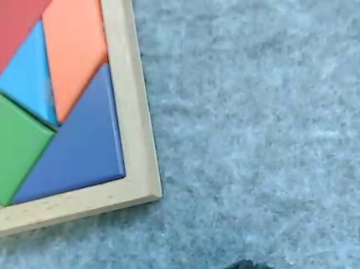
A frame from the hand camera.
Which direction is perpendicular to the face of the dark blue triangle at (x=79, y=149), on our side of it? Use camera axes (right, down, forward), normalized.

x=-0.37, y=-0.31, z=-0.88

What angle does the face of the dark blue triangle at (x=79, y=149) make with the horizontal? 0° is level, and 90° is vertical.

0°

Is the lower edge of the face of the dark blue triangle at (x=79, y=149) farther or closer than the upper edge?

closer

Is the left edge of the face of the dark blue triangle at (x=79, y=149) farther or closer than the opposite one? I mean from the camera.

farther

